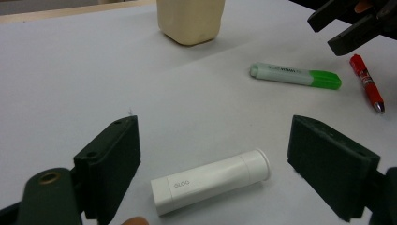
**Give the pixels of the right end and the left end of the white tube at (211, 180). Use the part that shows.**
(268, 161) and (153, 199)

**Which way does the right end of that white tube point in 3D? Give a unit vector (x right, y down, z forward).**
x=0.94, y=-0.21, z=0.27

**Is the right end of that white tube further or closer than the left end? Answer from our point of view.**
further

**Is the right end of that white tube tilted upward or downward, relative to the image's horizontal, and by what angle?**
18° up

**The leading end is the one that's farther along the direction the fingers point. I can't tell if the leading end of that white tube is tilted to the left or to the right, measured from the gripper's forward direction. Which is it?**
right

